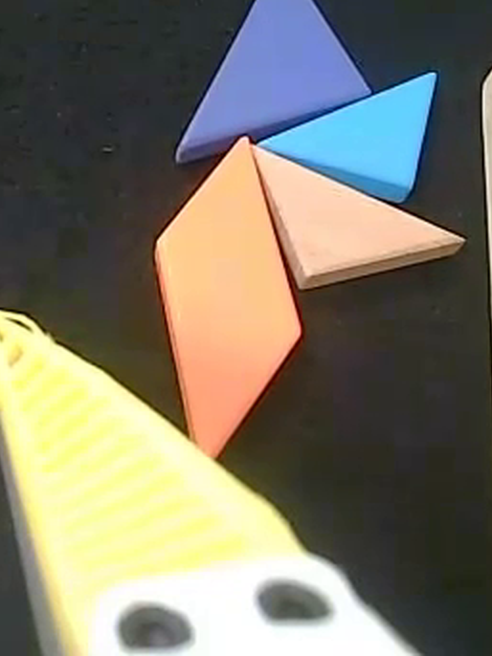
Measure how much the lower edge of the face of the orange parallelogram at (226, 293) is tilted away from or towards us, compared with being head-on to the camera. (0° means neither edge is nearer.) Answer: 23 degrees towards us
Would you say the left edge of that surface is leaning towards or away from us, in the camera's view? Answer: towards us
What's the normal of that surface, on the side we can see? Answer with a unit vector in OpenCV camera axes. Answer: x=0.15, y=-0.36, z=-0.92
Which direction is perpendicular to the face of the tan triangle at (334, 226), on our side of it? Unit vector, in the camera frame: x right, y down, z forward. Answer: x=0.19, y=-0.35, z=-0.92
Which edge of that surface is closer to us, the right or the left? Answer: the left edge
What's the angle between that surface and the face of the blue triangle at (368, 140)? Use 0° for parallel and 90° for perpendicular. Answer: 3 degrees
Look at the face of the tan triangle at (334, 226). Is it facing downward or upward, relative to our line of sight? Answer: upward
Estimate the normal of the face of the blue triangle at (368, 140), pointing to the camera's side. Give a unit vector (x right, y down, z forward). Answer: x=0.15, y=-0.36, z=-0.92
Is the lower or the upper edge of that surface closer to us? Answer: the lower edge
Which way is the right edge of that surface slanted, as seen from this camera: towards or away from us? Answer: away from us
